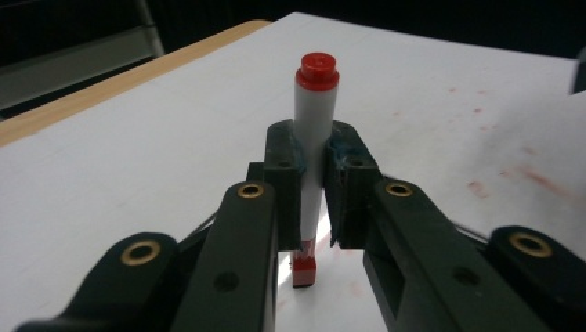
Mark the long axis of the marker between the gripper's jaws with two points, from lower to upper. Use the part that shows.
x=305, y=287 and x=319, y=53
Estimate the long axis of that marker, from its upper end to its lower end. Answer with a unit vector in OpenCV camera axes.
[-0.02, 0.85, 0.53]
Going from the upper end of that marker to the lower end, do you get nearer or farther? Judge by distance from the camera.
farther
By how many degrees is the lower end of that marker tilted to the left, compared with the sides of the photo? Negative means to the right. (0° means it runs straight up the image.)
3
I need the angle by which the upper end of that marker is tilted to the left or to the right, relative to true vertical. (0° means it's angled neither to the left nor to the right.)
3 degrees to the right
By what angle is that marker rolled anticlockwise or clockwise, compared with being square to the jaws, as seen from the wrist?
1 degree clockwise
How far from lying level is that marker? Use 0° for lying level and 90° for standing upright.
79 degrees
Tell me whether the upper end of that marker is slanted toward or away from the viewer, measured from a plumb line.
away from the viewer
